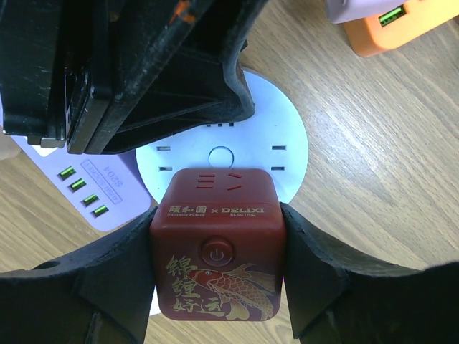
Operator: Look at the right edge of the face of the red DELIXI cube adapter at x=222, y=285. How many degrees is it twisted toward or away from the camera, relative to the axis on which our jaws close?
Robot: Toward the camera by 1°
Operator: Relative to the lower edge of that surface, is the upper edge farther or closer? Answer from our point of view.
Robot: Closer
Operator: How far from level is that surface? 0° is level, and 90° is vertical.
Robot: 3°
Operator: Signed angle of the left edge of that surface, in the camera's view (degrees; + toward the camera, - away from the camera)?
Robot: -3
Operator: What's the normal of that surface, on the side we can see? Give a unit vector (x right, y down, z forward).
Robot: x=-0.02, y=0.31, z=-0.95
